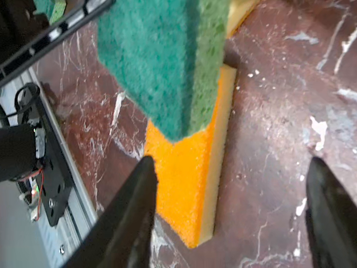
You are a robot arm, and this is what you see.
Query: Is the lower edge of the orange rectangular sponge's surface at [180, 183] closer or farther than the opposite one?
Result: farther
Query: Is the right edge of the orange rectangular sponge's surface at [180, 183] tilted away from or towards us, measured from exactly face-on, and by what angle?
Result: 53 deg towards
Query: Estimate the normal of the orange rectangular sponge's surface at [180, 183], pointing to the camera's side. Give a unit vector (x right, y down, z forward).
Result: x=-0.78, y=0.18, z=-0.60
